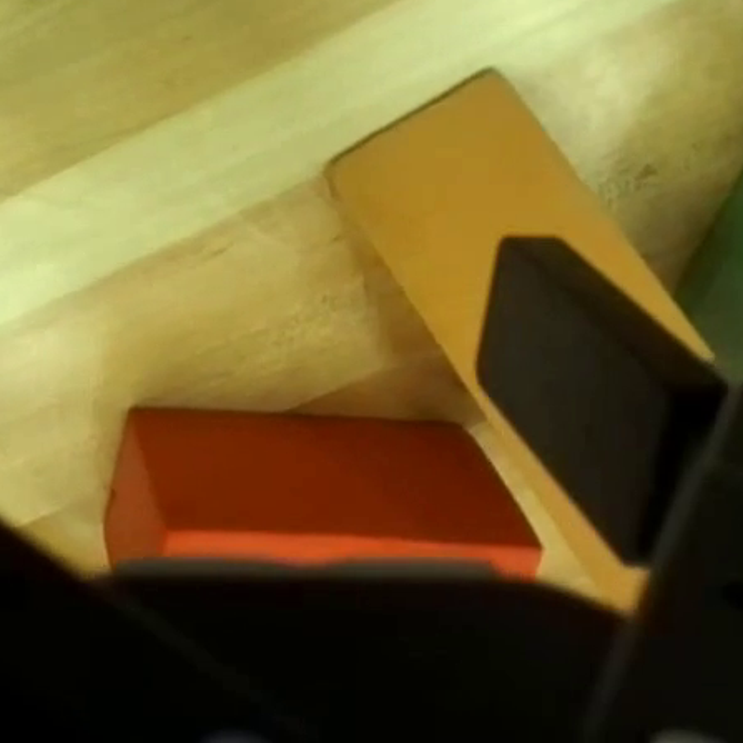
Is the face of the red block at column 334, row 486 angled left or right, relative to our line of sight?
right
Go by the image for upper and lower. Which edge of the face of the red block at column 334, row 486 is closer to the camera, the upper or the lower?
lower
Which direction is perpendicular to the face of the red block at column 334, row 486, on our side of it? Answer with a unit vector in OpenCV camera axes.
(0.25, -0.78, -0.57)
